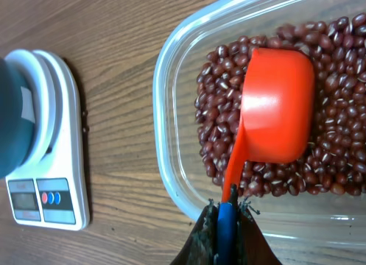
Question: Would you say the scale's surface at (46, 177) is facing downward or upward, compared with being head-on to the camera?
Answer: Down.

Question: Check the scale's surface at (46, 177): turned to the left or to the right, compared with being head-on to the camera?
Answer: Left.

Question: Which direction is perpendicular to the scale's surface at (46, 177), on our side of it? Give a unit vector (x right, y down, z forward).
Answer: [-0.60, 0.12, -0.79]

